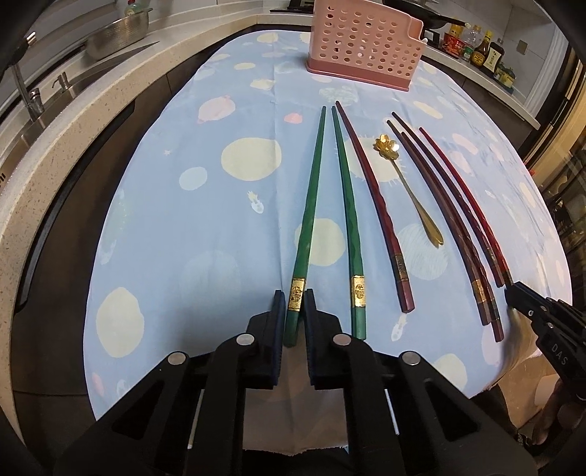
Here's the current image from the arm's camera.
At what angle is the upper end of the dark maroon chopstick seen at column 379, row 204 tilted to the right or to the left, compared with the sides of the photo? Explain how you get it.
Ends: upper column 336, row 101; lower column 408, row 312
Result: 19° left
